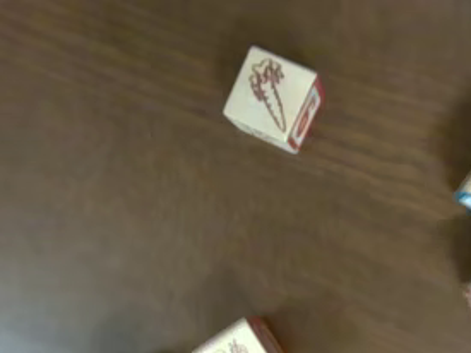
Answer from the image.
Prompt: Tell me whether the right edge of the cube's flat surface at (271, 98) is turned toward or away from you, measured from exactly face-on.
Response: toward me

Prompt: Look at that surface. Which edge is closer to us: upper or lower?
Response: the lower edge

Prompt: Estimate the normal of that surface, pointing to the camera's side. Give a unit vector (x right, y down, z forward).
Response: x=-0.28, y=-0.13, z=-0.95

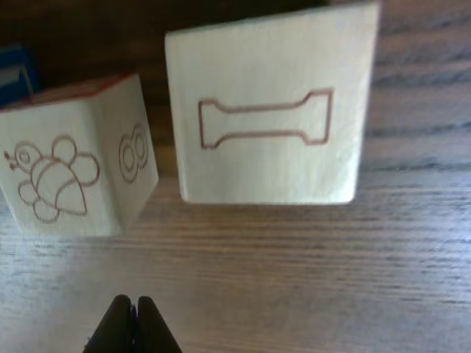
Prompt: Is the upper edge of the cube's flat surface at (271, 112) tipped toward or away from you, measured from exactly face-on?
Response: toward me

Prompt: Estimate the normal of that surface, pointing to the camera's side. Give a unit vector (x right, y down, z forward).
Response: x=-0.05, y=0.41, z=-0.91

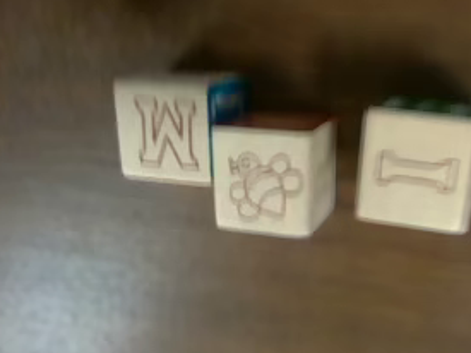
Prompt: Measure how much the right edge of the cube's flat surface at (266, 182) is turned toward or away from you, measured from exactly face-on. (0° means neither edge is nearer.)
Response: toward me by 20 deg

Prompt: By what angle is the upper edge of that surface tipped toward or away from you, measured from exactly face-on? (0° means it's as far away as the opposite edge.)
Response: toward me by 17 deg

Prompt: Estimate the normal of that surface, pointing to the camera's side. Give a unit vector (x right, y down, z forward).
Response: x=-0.38, y=0.27, z=-0.89

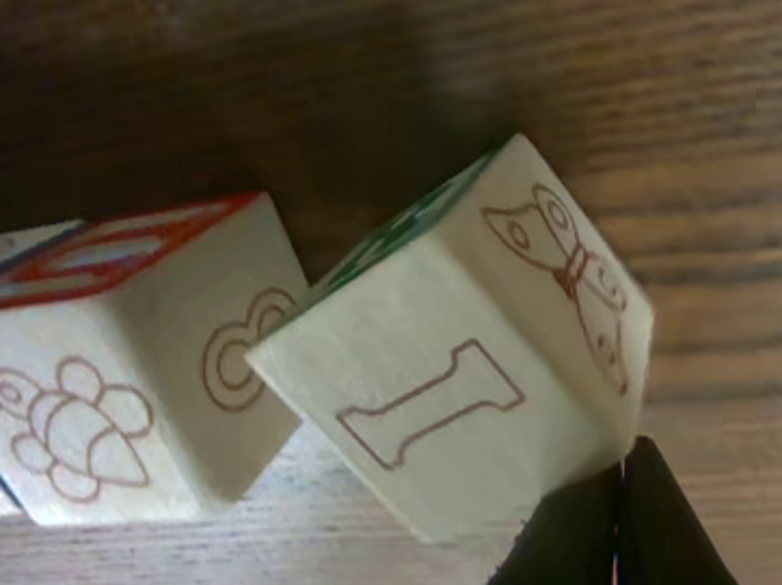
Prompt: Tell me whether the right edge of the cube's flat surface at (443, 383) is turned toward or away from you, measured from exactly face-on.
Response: toward me

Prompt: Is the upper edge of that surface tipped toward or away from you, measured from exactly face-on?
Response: toward me

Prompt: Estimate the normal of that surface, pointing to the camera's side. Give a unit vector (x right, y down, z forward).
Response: x=-0.38, y=0.43, z=-0.82

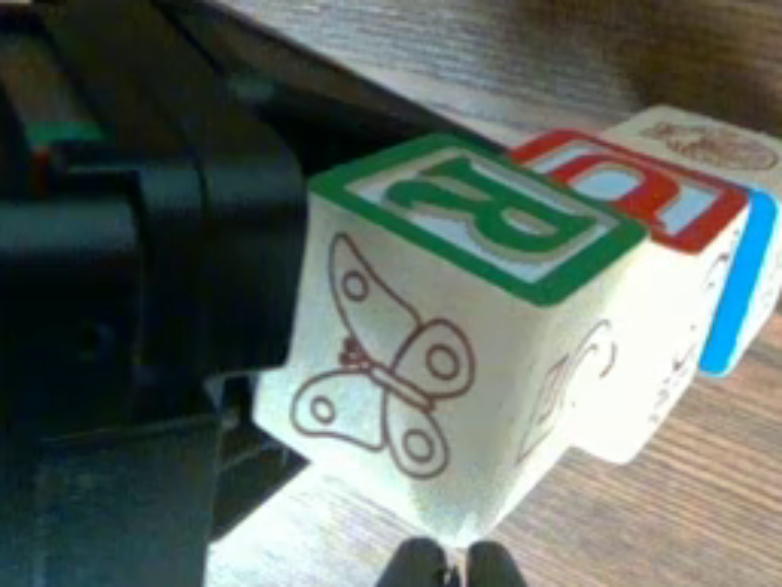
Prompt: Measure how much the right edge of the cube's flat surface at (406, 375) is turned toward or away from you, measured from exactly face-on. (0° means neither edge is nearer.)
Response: toward me by 36 deg

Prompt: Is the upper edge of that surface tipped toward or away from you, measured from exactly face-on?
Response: toward me

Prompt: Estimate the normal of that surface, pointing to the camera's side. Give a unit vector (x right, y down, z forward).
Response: x=-0.58, y=0.23, z=-0.78

